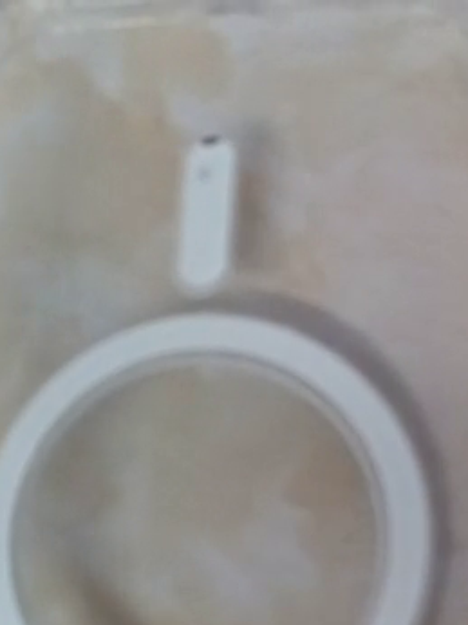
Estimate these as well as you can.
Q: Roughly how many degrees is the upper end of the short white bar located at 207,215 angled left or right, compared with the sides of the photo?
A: right by 3 degrees
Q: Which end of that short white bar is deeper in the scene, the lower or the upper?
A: the upper end
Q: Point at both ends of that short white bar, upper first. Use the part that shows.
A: 212,135 and 203,295
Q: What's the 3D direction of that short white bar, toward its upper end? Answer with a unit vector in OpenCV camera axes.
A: [0.03, -0.94, 0.34]
